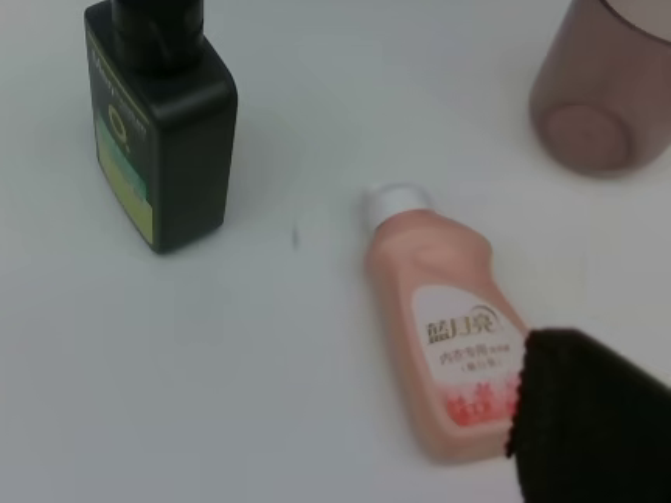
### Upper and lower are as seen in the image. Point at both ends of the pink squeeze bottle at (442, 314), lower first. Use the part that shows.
(487, 456) and (400, 183)

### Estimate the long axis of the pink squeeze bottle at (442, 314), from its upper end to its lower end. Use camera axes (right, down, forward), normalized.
x=0.21, y=0.87, z=-0.44

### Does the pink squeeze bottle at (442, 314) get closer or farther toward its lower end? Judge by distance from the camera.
Closer.

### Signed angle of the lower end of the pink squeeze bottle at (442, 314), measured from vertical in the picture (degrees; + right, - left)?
18

